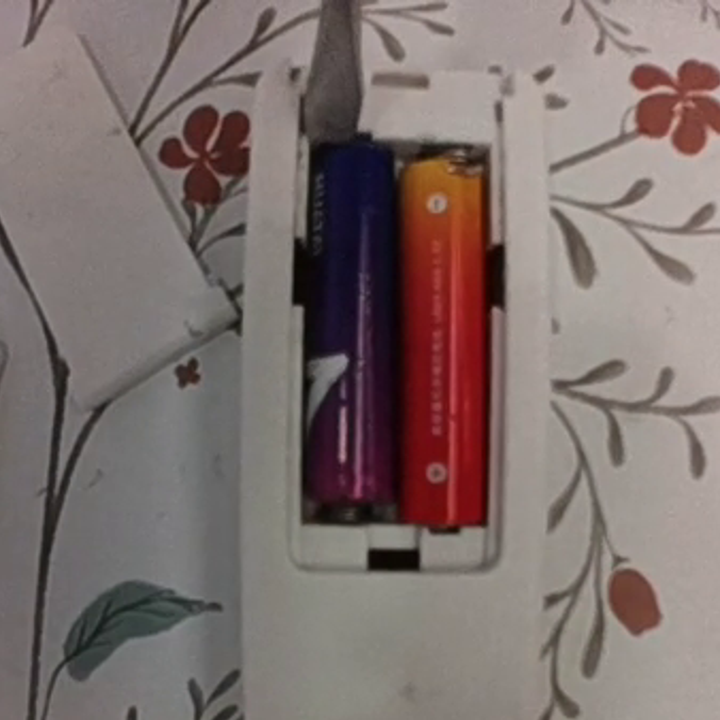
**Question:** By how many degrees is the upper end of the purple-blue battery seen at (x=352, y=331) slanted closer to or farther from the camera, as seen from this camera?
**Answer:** 11° farther

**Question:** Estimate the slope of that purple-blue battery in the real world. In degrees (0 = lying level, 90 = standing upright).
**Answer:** 0°

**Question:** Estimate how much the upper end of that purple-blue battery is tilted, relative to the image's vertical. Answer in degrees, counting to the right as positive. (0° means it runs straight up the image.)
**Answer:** 1

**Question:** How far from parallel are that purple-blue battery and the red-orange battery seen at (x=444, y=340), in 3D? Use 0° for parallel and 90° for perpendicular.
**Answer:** 1°

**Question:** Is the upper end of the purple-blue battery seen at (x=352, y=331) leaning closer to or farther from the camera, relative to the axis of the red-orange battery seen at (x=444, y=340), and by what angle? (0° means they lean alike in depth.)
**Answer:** 0°

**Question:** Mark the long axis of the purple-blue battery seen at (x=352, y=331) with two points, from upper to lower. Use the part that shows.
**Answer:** (x=357, y=141) and (x=350, y=521)

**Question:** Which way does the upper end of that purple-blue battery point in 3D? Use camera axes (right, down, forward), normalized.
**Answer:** x=0.01, y=-0.99, z=0.13

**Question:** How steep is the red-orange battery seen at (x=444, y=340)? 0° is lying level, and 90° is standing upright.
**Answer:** 0°

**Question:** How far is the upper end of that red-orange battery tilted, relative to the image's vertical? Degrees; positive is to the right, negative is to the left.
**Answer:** 0

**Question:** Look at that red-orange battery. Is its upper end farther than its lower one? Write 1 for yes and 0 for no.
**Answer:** 1

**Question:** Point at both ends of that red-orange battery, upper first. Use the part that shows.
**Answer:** (x=442, y=154) and (x=444, y=527)

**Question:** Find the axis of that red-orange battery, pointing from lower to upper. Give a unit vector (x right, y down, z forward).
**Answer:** x=0.00, y=-0.99, z=0.13

